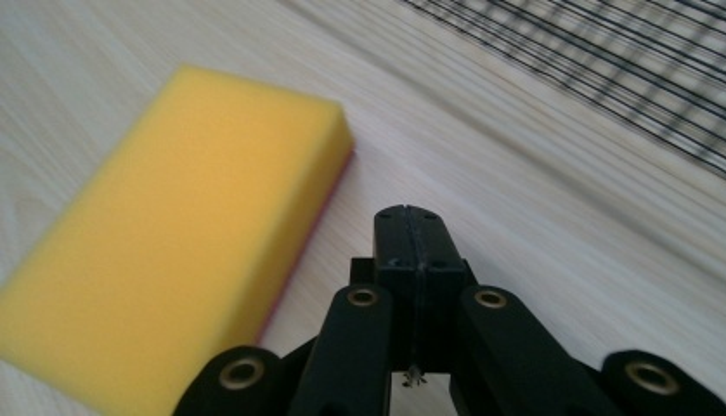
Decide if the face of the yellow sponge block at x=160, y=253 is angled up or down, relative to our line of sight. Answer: up
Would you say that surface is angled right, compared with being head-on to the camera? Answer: no
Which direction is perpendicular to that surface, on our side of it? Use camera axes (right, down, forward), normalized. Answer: x=-0.12, y=-0.39, z=-0.91
